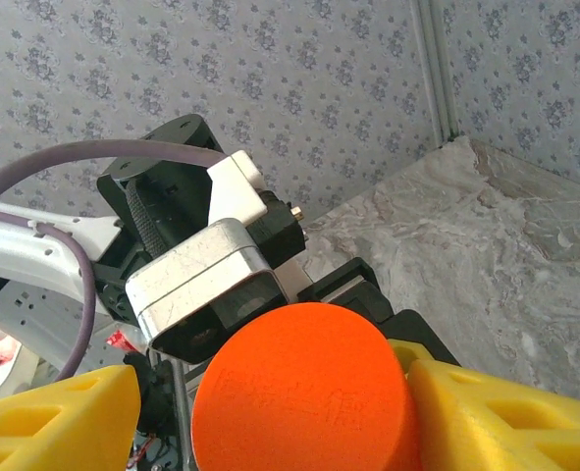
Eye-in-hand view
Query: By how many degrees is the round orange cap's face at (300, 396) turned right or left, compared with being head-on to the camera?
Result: Left by 14°.
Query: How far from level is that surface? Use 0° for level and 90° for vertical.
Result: 11°.
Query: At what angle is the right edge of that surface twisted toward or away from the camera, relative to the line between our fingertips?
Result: Toward the camera by 16°.
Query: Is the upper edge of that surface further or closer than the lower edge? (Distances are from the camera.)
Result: Further.
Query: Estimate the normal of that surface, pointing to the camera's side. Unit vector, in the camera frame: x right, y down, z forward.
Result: [-0.25, -0.64, -0.72]
